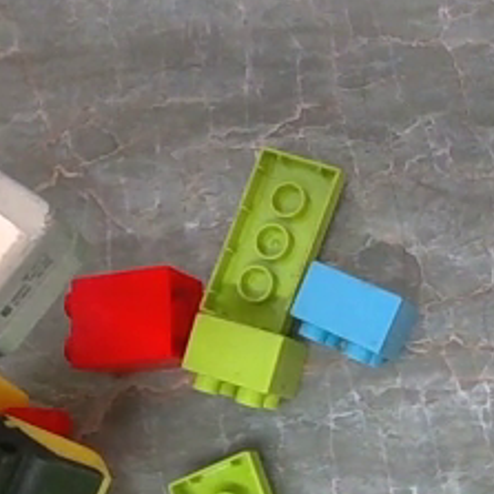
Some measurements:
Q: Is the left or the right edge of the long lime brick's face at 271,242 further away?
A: Left
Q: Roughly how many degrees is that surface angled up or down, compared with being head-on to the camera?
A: Up by 14°
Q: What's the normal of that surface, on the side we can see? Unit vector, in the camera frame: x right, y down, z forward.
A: x=-0.31, y=-0.23, z=-0.92
